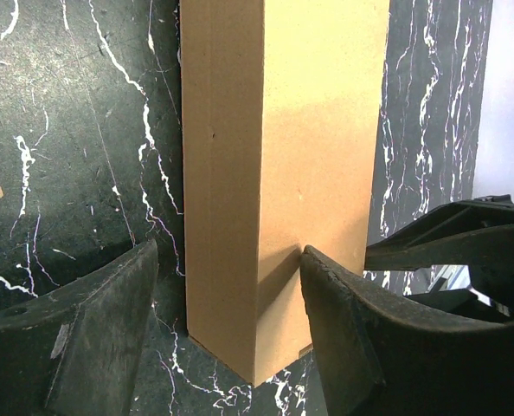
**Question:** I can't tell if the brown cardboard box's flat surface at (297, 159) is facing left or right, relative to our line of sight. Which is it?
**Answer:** right

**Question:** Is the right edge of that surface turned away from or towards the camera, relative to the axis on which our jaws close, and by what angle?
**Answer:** away by 43 deg

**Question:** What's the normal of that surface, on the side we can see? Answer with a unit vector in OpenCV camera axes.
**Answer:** x=0.73, y=0.17, z=-0.67

